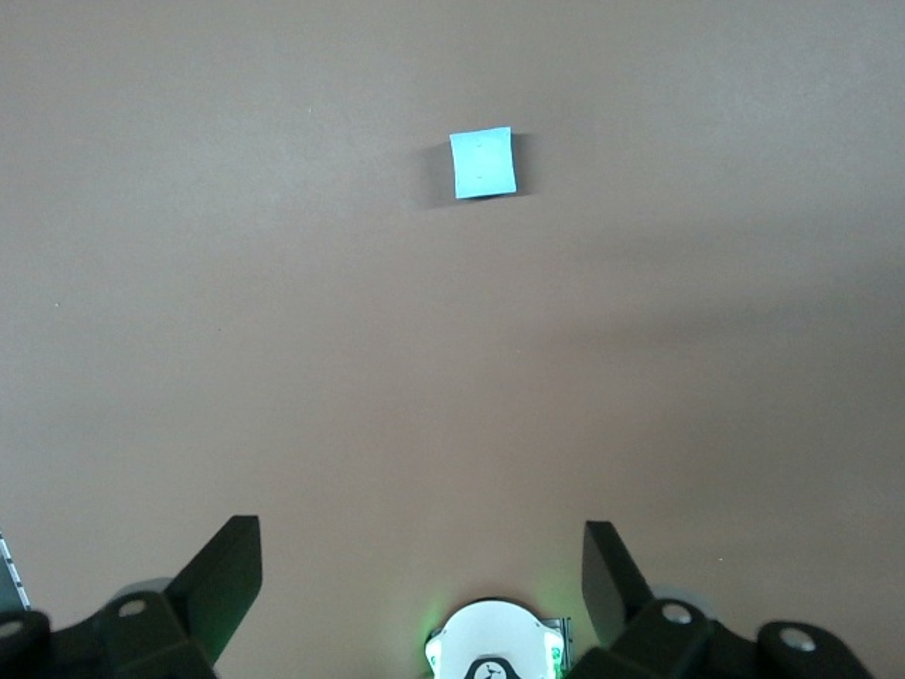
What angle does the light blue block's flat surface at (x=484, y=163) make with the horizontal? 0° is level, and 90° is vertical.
2 degrees.

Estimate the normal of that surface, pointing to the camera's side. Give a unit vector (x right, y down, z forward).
[-0.02, 0.24, -0.97]

